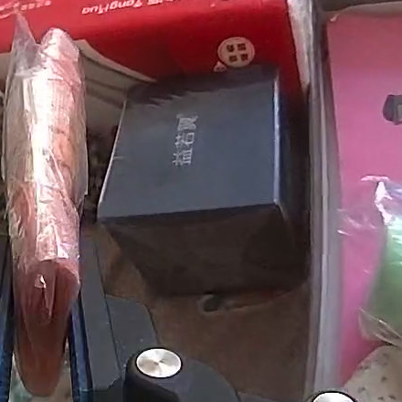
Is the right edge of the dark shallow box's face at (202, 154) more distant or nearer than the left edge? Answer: Nearer.
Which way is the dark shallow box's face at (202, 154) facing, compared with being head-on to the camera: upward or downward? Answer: Upward.
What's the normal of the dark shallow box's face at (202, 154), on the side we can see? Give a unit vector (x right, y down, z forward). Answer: x=-0.28, y=-0.55, z=-0.79
